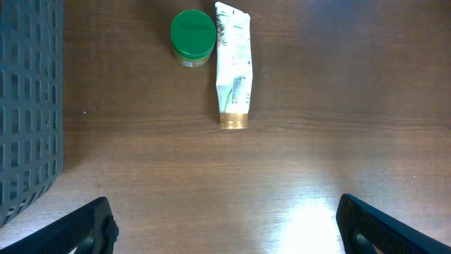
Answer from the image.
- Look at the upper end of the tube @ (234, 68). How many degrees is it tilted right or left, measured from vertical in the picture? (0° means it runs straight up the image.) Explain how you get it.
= Ends: upper (233, 1); lower (236, 128)
Result: left by 1 degree
